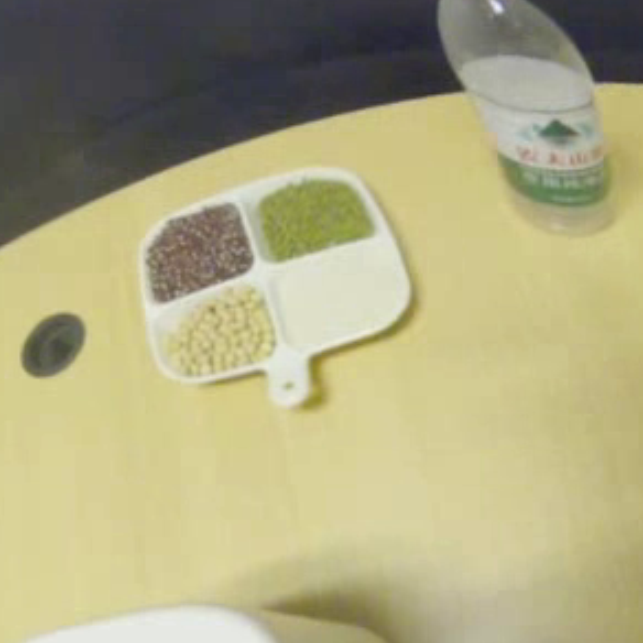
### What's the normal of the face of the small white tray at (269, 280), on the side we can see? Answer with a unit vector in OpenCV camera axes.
x=-0.34, y=-0.49, z=-0.80

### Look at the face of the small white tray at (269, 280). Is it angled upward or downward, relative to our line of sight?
upward

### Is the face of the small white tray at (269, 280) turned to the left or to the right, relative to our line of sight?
to the left

